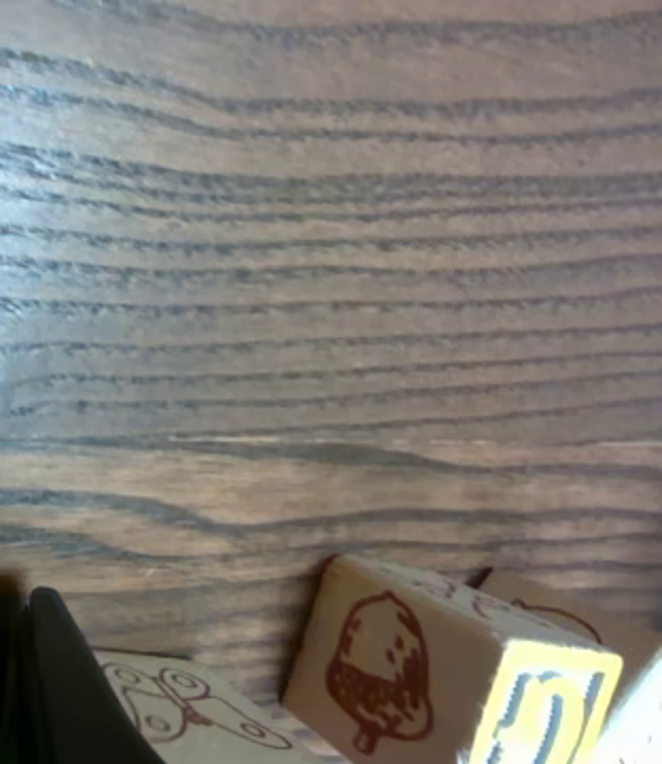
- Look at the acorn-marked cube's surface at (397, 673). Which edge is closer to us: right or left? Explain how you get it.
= Normal (right, down, forward): (-0.60, -0.25, -0.76)
Result: Right
